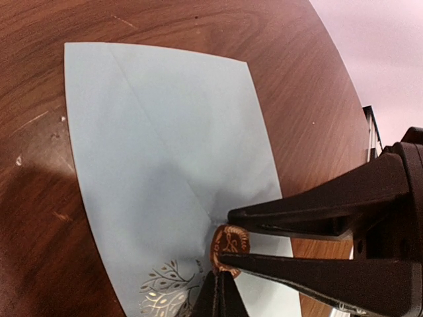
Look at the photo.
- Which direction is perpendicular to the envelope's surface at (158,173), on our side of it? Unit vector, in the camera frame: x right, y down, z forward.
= x=0.61, y=-0.17, z=-0.77
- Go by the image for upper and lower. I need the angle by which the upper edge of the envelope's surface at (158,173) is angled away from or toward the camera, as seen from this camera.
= 7 degrees away from the camera.
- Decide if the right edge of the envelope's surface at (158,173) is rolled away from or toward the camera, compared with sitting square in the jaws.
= Away from the camera.
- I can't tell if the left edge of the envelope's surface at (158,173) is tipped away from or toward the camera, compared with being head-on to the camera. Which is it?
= Toward the camera.
